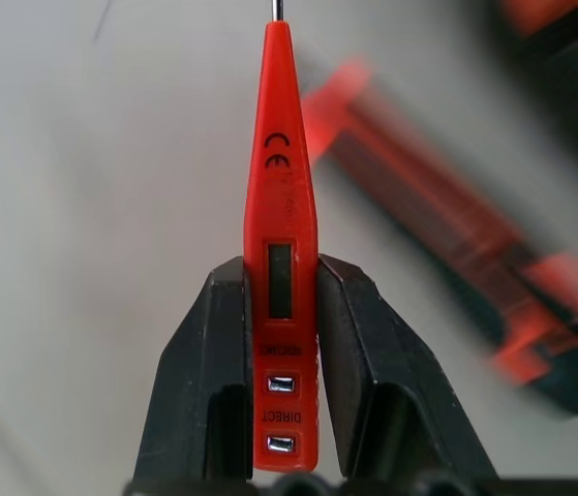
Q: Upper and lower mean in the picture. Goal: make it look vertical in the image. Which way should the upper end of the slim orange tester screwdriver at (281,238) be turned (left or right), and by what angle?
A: turn it 2° right
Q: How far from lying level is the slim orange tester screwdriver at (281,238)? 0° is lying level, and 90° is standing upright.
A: 10°
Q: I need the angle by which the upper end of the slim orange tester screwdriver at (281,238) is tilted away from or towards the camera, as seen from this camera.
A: 2° towards
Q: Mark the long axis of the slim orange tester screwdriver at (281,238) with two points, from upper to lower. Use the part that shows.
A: (274,0) and (288,470)
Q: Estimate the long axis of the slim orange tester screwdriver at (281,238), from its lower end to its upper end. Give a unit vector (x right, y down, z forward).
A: x=-0.03, y=-1.00, z=-0.05
